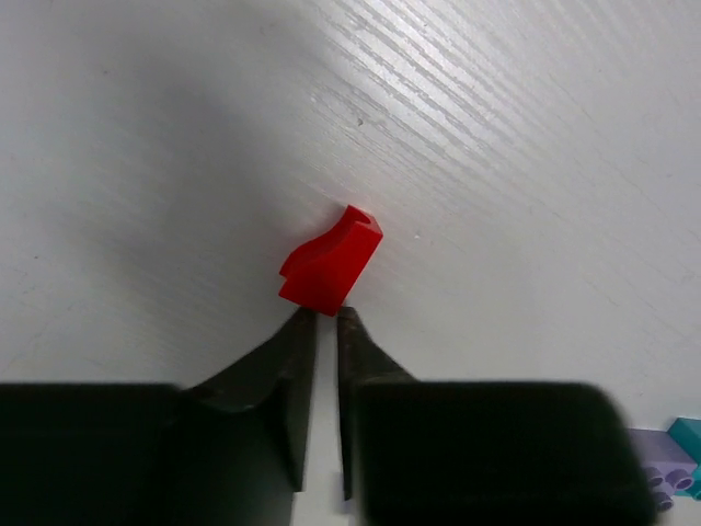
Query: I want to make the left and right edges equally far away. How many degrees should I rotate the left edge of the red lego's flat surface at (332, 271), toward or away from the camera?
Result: Turn it away from the camera by 6°
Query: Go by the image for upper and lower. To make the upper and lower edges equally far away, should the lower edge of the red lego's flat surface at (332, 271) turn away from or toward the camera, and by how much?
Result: Turn it toward the camera by 26°
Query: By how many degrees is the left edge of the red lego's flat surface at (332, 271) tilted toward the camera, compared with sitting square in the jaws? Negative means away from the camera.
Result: 7
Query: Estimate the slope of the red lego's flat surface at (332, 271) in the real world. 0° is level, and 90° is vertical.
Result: 2°
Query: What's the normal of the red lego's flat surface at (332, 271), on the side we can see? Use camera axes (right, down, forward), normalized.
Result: x=0.13, y=0.42, z=-0.90
